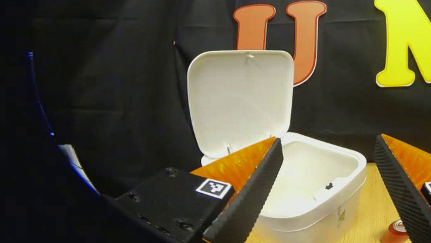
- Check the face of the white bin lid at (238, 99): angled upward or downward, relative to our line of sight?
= downward
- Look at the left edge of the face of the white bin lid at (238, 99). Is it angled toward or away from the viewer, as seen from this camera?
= toward the viewer
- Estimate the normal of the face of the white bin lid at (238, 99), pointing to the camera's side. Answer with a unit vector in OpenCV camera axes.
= [0.47, 0.41, -0.78]
